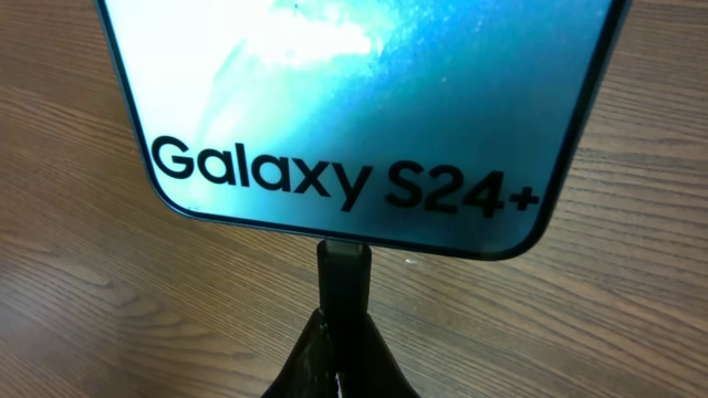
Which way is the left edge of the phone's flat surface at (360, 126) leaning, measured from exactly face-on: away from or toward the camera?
away

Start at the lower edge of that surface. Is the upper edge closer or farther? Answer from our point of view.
closer

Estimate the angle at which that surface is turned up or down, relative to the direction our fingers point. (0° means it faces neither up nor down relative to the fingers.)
down by 3 degrees

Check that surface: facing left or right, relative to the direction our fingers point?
left

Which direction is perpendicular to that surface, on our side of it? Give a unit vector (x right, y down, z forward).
[-0.15, 0.47, -0.87]

